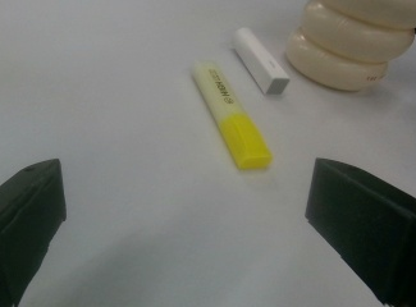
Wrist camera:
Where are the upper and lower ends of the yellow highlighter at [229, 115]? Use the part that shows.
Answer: [199, 61] and [259, 170]
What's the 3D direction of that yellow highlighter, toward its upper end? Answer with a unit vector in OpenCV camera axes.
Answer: x=-0.31, y=-0.75, z=0.58
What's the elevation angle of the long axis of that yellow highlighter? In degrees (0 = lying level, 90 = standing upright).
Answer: 0 deg
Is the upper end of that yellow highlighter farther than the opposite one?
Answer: yes
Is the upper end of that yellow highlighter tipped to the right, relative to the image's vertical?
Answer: no
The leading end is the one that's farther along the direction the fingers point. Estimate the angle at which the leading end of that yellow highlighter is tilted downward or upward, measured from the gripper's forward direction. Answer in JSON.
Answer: {"direction": "up", "degrees": 33}
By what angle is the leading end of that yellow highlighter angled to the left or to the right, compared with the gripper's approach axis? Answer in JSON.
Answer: {"direction": "left", "degrees": 14}
